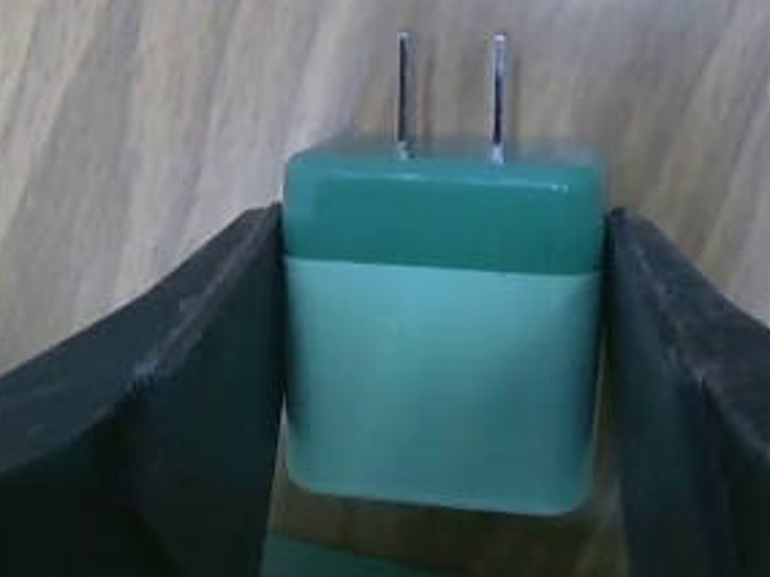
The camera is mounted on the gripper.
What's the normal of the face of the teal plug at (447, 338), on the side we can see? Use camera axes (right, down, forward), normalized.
x=-0.17, y=0.27, z=-0.95
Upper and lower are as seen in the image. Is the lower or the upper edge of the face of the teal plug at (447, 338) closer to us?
Upper.
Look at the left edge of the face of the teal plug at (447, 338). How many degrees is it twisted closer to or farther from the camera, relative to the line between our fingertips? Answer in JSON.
{"direction": "farther", "degrees": 4}
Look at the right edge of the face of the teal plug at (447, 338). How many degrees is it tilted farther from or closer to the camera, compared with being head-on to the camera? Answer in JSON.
{"direction": "closer", "degrees": 7}
